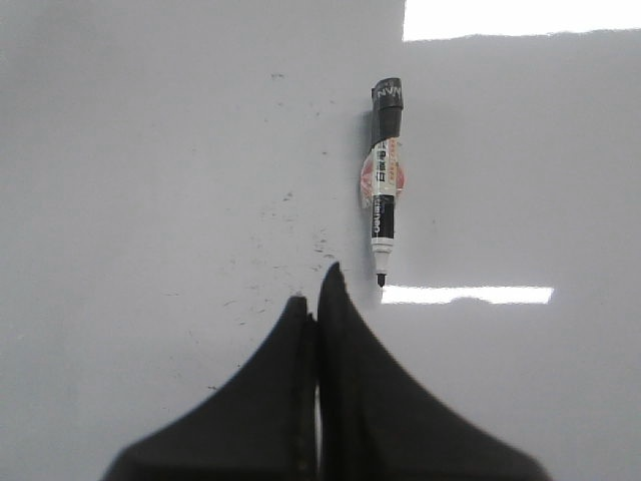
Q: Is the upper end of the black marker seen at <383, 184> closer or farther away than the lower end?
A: farther away
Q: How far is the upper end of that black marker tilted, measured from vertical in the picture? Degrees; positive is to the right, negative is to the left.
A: 2
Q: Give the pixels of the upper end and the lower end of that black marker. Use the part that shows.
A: <387, 78> and <379, 286>
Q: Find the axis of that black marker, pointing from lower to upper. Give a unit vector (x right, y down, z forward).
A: x=0.06, y=-0.99, z=0.13
